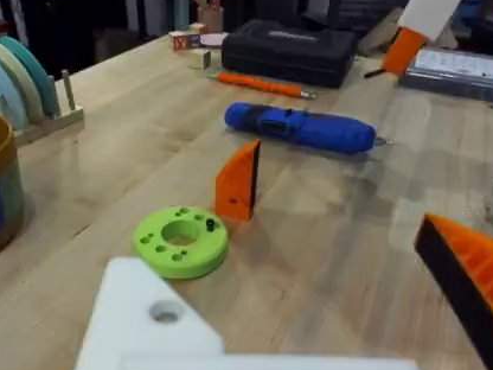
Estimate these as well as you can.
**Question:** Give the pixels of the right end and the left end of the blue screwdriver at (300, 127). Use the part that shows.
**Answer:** (379, 143) and (225, 113)

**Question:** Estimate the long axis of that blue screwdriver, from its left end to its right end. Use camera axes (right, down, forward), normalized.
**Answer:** x=0.92, y=0.24, z=-0.30

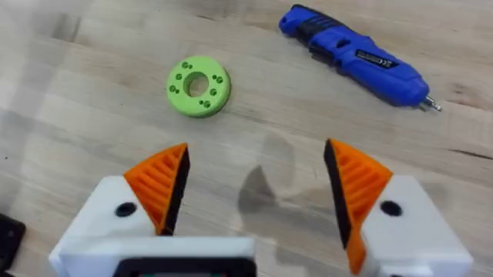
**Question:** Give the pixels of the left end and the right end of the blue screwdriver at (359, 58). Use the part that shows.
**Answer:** (286, 10) and (439, 111)

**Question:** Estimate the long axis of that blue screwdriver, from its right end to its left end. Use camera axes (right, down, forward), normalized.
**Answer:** x=-0.74, y=-0.62, z=0.24

